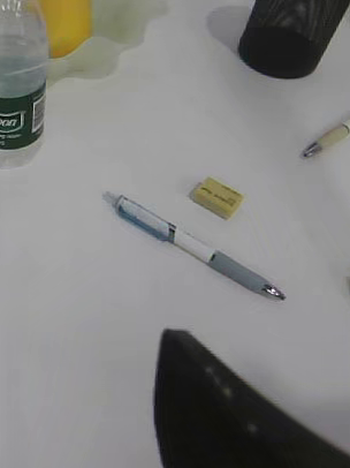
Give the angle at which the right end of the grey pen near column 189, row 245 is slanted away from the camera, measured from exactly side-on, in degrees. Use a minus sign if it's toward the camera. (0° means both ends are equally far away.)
-7
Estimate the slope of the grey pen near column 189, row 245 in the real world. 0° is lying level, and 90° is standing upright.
1°
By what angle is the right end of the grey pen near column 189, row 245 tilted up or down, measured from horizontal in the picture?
30° down
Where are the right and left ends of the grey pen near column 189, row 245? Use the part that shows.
column 284, row 299 and column 103, row 196
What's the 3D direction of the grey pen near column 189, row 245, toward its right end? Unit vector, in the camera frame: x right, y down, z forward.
x=0.85, y=0.50, z=-0.15
